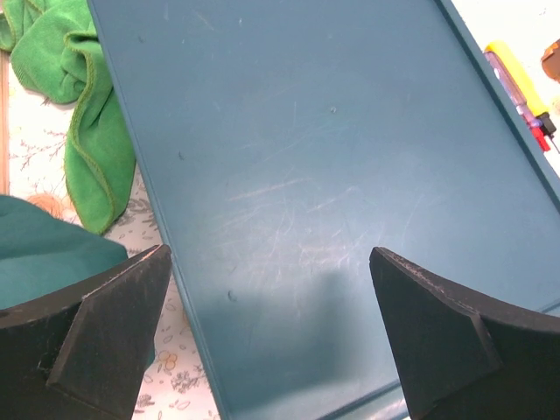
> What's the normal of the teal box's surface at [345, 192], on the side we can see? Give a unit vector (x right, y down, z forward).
x=0.13, y=-0.28, z=-0.95
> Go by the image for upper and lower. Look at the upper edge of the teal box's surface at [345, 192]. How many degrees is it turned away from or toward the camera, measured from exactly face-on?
Away by 20°.
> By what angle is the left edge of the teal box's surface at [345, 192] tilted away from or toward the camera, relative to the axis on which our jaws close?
Toward by 6°.
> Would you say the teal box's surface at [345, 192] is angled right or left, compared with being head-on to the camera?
Right.
